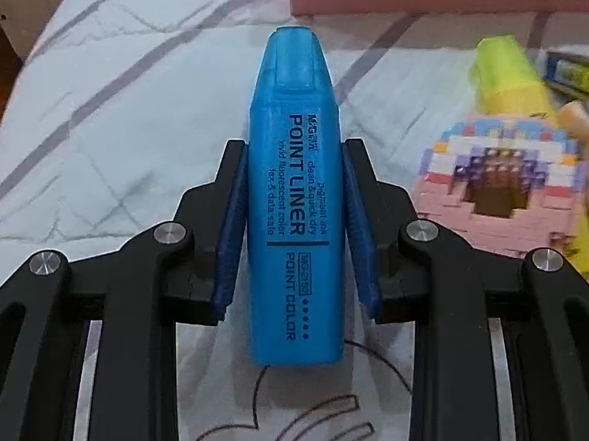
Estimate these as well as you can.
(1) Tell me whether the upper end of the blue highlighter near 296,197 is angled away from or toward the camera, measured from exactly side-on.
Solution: Away from the camera
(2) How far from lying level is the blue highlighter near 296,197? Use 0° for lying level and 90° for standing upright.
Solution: 11 degrees
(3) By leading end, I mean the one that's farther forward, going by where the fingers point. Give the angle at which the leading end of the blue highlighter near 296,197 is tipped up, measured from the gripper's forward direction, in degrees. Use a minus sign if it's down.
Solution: 38
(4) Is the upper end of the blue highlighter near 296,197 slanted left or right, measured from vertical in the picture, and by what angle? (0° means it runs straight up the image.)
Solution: 0 degrees
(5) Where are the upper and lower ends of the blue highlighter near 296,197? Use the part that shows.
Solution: 295,26 and 296,365
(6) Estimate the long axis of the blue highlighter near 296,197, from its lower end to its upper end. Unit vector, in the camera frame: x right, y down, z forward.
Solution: (0.00, -0.97, 0.22)
